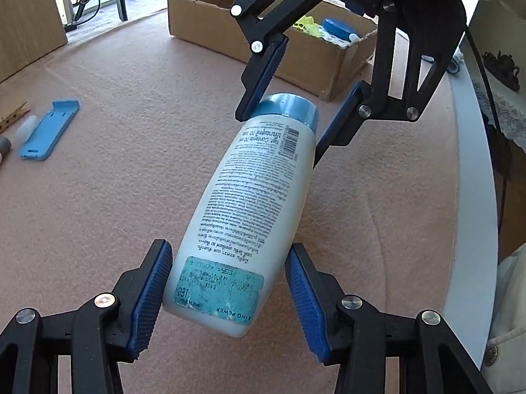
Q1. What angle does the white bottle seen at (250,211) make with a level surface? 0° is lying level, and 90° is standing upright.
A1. 3°.

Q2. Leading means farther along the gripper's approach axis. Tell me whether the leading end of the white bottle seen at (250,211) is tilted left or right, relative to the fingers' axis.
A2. Right.

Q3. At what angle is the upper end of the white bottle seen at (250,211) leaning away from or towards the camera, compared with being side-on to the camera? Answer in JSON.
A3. {"direction": "away", "degrees": 36}

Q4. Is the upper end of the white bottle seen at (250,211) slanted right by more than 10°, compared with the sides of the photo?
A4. Yes.

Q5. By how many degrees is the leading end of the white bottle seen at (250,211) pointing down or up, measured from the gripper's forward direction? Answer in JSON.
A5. {"direction": "up", "degrees": 38}

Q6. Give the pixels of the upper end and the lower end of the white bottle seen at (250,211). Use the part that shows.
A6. (296,95) and (200,326)

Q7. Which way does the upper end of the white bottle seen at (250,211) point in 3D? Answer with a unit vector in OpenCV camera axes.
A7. (0.31, -0.78, 0.54)

